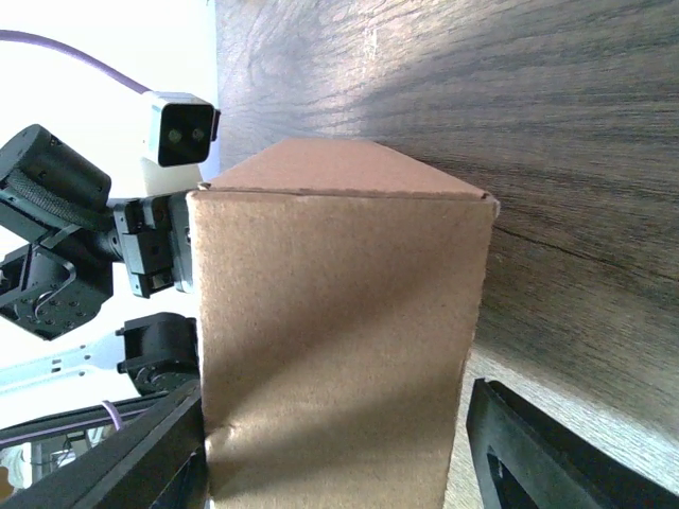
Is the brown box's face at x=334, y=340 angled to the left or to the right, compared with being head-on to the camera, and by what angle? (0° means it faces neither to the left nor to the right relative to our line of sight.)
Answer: 1 deg right
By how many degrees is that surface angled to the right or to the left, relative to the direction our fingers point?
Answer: 2 deg right
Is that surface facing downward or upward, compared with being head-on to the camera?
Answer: Down
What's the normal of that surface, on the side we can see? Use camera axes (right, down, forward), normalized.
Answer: (0.02, 0.32, -0.95)
